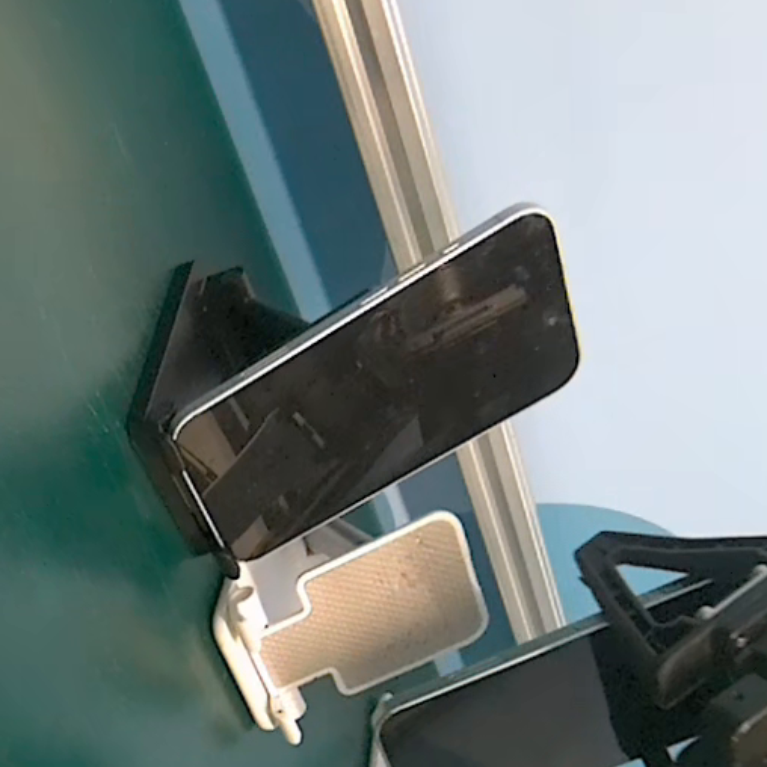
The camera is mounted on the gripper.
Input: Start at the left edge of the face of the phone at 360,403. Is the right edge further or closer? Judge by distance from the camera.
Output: further
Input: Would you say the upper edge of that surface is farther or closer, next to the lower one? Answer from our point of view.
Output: closer
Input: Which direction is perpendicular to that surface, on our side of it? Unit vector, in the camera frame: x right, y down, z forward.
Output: (0.37, 0.47, -0.80)
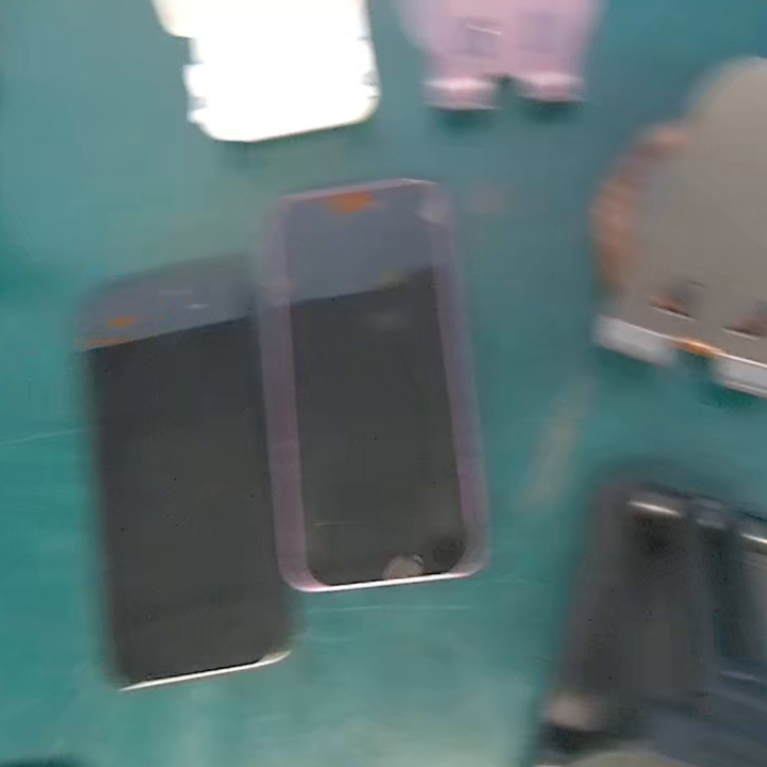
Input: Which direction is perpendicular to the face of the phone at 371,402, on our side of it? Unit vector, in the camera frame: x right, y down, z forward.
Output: (-0.05, -0.24, -0.97)
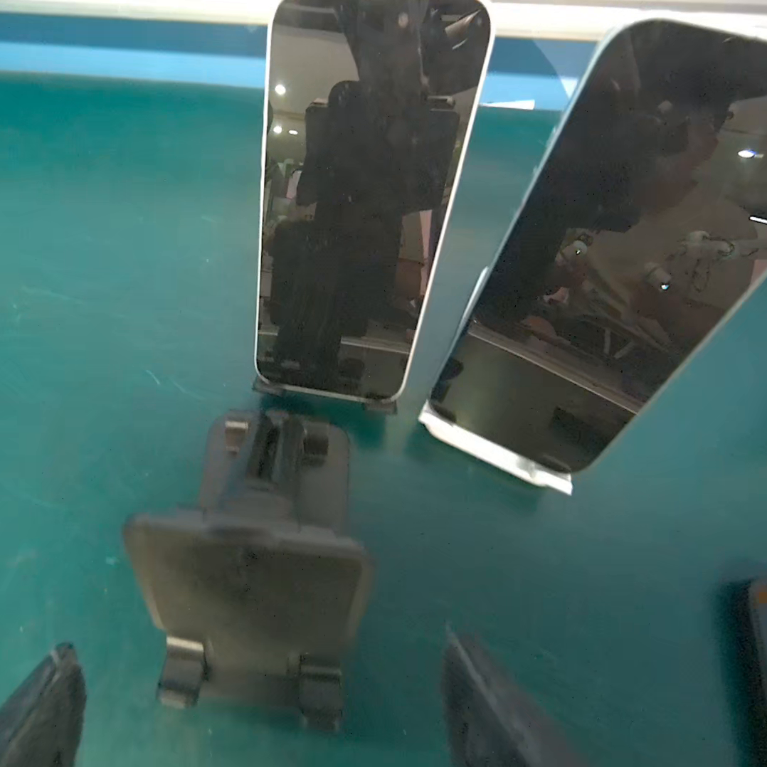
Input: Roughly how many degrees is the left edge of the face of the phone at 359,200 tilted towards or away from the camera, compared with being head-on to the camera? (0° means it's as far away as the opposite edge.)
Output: away by 1°
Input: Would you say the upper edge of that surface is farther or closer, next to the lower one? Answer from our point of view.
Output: closer
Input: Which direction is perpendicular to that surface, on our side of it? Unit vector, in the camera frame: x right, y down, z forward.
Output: (0.01, 0.57, -0.82)
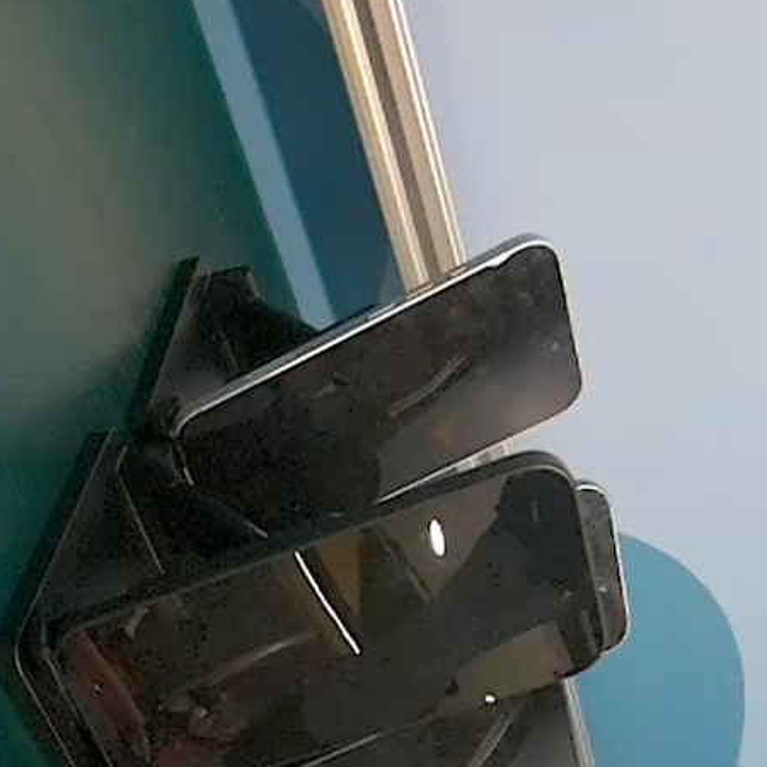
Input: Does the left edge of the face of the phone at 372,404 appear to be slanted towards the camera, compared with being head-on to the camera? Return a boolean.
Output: true
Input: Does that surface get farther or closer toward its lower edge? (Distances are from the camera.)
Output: farther
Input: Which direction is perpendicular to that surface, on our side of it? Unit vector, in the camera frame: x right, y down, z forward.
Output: (0.33, 0.46, -0.82)
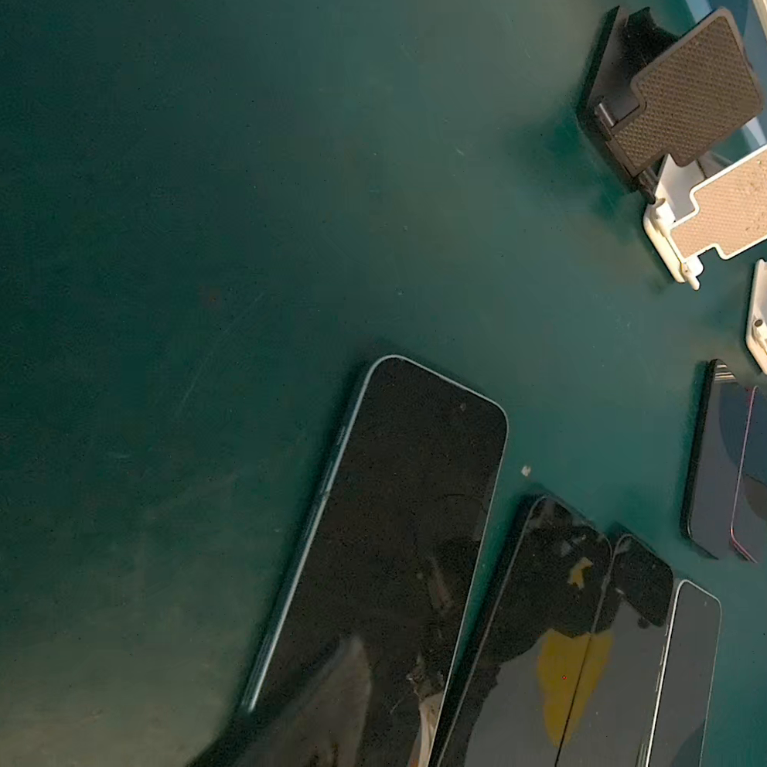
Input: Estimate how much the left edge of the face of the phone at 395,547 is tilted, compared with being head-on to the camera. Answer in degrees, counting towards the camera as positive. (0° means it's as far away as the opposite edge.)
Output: 31
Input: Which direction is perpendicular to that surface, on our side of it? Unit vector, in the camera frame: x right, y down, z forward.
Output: (0.49, -0.04, -0.87)
